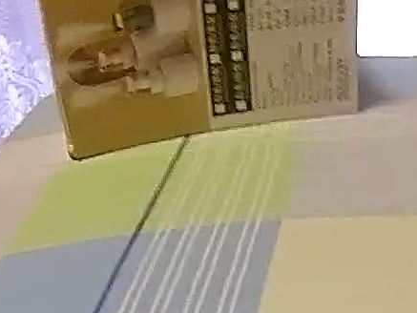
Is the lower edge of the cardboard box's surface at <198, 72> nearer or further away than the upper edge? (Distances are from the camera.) Further away
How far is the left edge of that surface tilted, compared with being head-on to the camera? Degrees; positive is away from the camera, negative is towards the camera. -4
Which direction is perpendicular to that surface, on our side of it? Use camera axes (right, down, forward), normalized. x=0.08, y=0.41, z=-0.91
